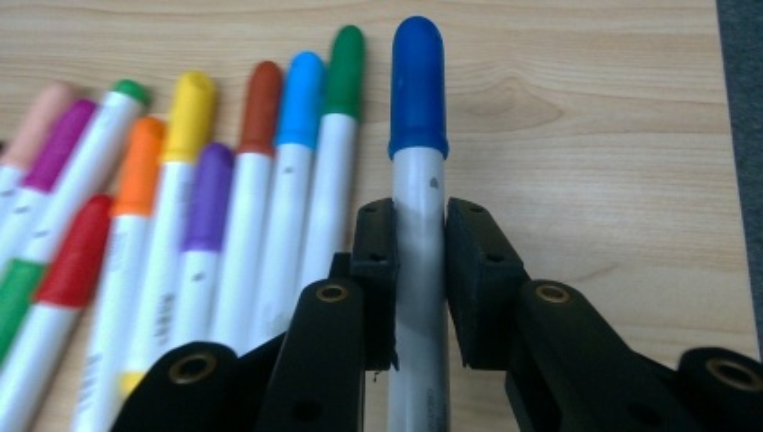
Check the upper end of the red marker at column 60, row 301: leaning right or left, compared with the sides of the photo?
right
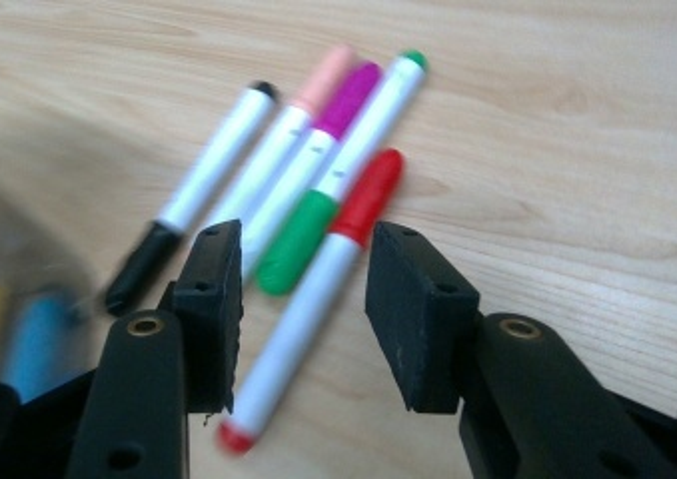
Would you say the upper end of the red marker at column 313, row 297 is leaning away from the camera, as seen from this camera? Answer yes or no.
yes
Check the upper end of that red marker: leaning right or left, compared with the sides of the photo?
right
